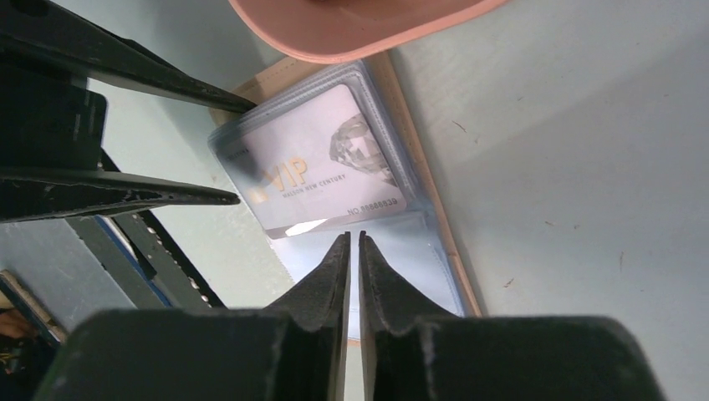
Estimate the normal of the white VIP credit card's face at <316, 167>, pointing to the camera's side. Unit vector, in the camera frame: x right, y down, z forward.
(-0.45, 0.47, -0.76)
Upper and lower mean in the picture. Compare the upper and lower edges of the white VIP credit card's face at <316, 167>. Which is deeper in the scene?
lower
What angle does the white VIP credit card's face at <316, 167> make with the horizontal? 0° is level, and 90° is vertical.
3 degrees
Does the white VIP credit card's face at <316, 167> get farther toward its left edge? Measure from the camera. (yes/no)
yes
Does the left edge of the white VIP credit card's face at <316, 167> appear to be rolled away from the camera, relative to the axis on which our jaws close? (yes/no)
yes
